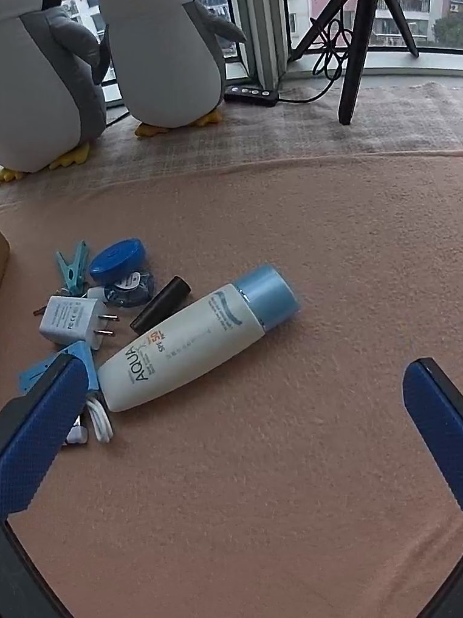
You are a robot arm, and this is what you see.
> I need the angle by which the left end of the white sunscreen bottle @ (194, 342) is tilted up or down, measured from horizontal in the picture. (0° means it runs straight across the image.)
Down by 33°.
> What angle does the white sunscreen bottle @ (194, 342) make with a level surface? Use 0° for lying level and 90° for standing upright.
4°.
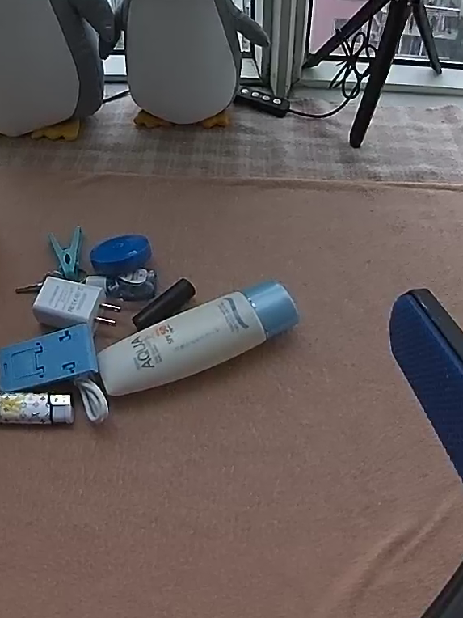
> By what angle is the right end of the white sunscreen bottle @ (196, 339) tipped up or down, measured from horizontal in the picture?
Up by 23°.
